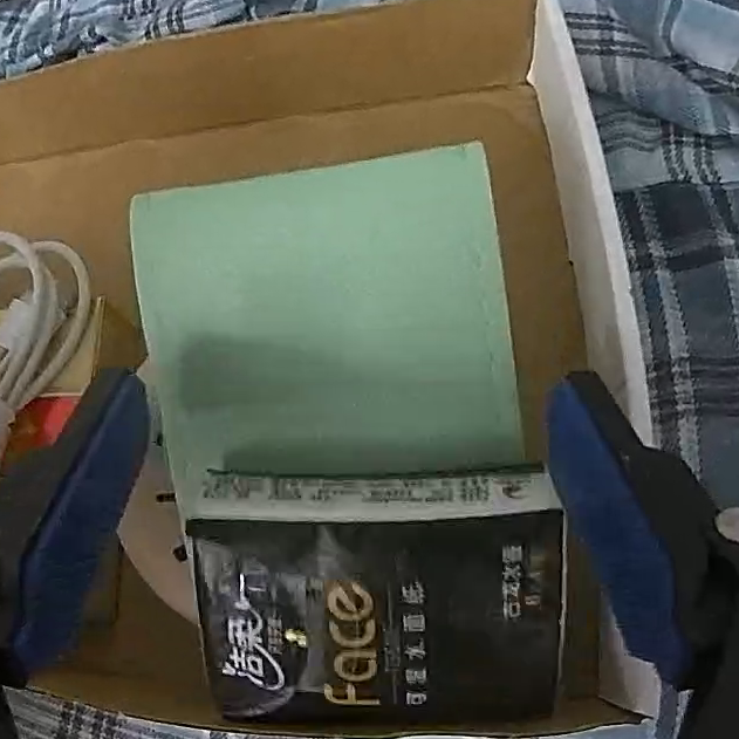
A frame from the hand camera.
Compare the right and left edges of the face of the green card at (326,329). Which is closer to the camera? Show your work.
Normal (right, down, forward): (-0.22, 0.16, -0.96)
Result: Right
